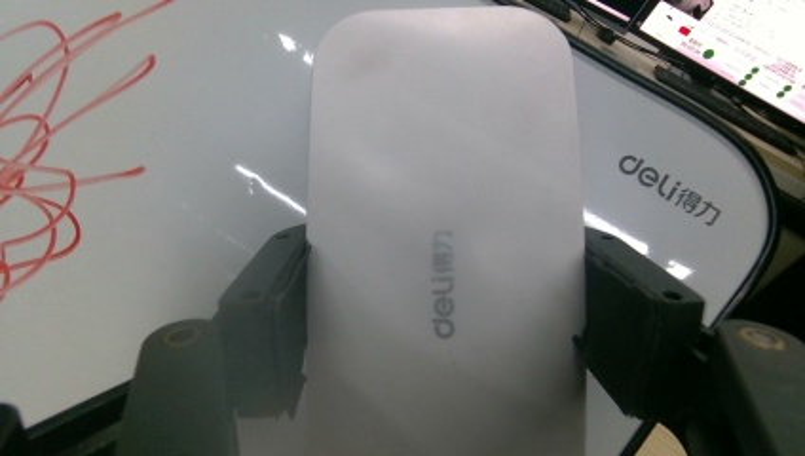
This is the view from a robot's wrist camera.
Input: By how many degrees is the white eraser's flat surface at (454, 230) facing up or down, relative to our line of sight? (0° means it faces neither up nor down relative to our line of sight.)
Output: Up by 6°.
